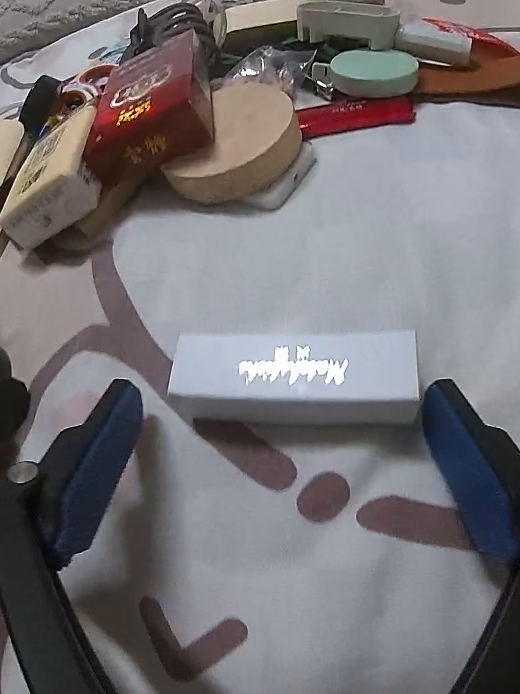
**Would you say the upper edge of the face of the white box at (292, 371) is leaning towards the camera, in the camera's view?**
No

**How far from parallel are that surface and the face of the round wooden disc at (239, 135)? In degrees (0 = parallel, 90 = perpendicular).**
6°

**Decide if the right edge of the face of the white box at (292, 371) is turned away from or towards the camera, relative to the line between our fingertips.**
Towards the camera

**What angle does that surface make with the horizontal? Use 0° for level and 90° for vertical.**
2°

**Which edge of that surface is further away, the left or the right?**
The left edge

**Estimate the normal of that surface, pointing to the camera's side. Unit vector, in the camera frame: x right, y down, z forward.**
(-0.25, -0.47, -0.85)

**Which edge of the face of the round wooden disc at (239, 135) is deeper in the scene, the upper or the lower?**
The upper edge

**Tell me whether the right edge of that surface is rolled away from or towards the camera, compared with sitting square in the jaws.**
Towards the camera

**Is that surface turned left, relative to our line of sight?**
Yes

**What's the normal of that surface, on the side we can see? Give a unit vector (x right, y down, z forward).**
(-0.29, -0.37, -0.88)

